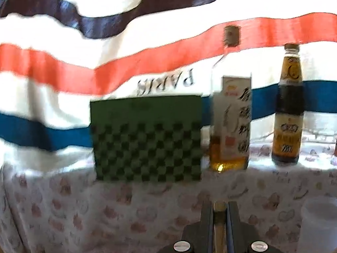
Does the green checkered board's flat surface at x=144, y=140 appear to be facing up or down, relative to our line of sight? down
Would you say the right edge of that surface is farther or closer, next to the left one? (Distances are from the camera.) closer
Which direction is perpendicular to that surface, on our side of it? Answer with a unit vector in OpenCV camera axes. x=-0.09, y=0.16, z=-0.98
